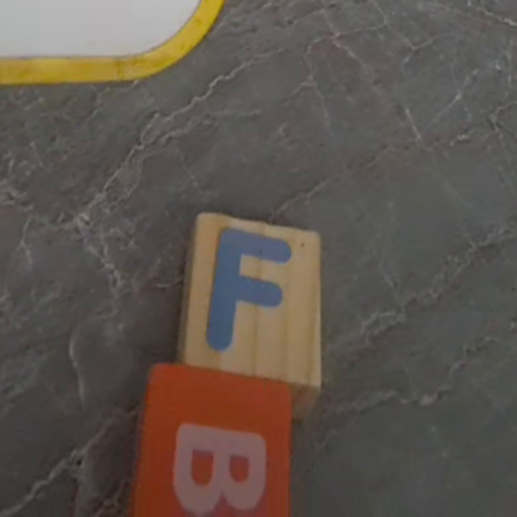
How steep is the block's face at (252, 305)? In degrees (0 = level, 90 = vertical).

1 degree.

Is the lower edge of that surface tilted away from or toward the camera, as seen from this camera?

Toward the camera.

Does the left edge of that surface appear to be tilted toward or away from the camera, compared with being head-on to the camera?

Toward the camera.

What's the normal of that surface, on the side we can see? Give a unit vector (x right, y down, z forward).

(0.23, -0.46, -0.86)

